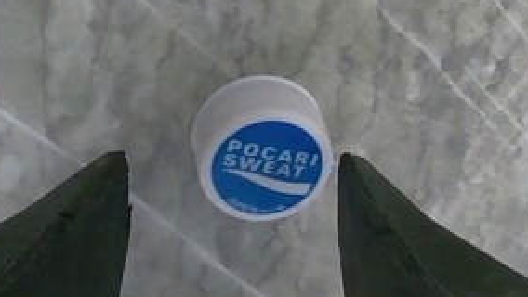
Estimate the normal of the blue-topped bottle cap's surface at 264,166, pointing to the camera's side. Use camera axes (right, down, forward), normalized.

x=0.14, y=0.54, z=-0.83

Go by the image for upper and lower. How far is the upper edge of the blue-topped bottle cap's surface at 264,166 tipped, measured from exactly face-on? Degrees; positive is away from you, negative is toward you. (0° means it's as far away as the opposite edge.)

-34

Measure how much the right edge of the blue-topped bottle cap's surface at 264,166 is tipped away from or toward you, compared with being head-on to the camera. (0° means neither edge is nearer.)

away from me by 10 degrees

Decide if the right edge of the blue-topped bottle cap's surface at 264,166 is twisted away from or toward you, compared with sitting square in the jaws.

away from me

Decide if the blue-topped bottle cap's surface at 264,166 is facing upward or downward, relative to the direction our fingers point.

upward

